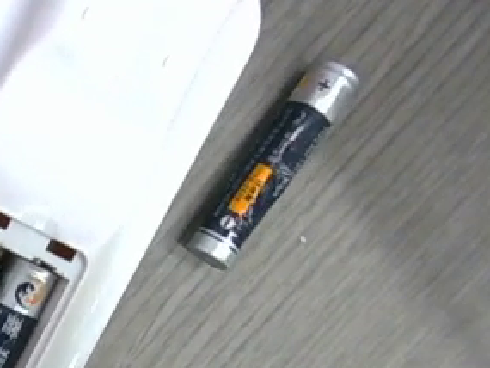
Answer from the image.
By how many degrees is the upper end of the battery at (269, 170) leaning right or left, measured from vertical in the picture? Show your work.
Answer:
Ends: upper (345, 66); lower (204, 260)
Result: 36° right.
